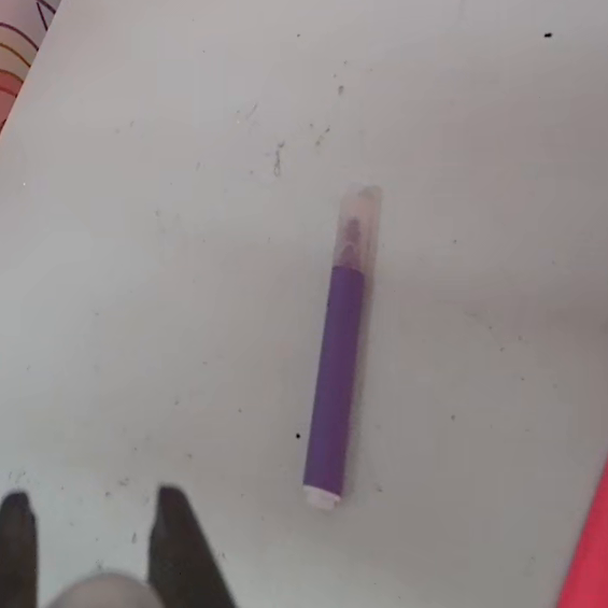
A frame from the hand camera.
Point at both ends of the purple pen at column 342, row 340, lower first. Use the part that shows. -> column 318, row 505 and column 363, row 187
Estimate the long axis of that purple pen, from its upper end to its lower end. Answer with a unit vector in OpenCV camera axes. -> x=-0.19, y=0.92, z=-0.35
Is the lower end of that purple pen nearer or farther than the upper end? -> nearer
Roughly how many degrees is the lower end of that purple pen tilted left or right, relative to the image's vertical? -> 8° left
